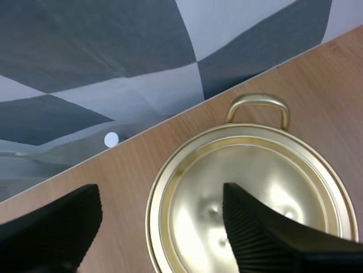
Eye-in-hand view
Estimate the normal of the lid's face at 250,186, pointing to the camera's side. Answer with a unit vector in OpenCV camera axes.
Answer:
[-0.23, -0.24, -0.94]
